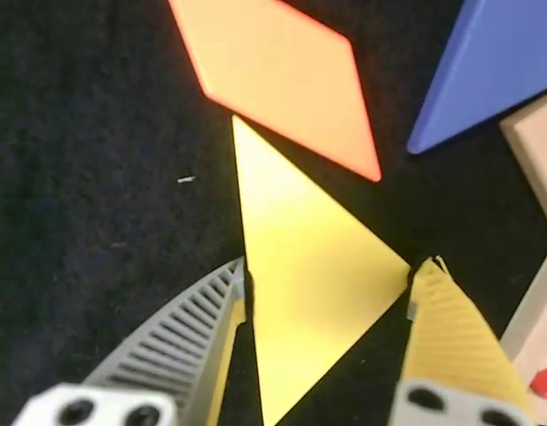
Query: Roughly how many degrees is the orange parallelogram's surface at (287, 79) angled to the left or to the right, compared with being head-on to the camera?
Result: Right by 3°.
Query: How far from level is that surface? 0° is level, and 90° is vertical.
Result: 1°.
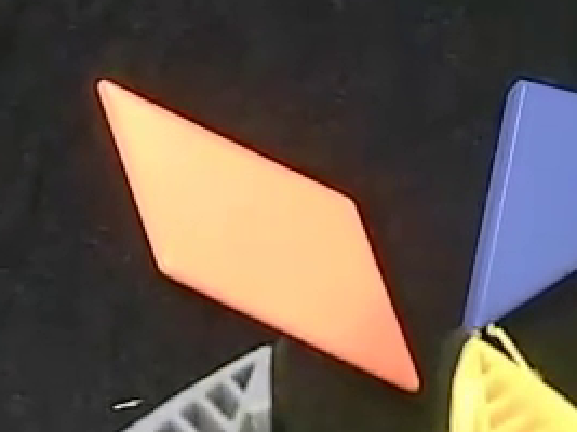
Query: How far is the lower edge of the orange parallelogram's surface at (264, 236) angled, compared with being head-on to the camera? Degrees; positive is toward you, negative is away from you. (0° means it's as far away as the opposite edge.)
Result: 9
